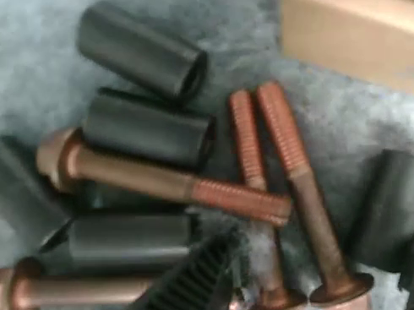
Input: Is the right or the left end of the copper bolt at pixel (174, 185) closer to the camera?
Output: right
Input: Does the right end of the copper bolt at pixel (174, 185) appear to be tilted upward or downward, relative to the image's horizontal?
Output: down
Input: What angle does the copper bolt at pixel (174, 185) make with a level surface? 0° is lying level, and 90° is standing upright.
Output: 2°
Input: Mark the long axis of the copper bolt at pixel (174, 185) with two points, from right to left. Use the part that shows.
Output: (290, 210) and (36, 154)
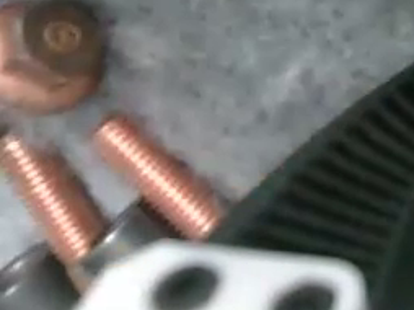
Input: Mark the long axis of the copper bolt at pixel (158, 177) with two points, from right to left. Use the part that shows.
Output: (214, 229) and (101, 124)
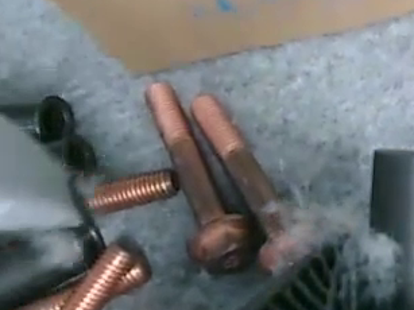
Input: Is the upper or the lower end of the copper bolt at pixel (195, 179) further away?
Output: upper
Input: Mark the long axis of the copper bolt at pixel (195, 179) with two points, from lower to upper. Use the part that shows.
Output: (233, 272) and (155, 83)
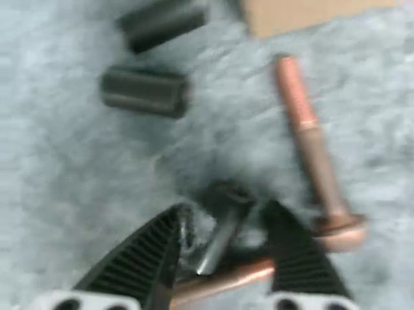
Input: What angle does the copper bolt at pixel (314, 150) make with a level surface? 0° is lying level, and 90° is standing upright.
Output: 0°
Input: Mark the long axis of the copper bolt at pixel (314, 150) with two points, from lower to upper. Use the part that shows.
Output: (347, 250) and (283, 55)
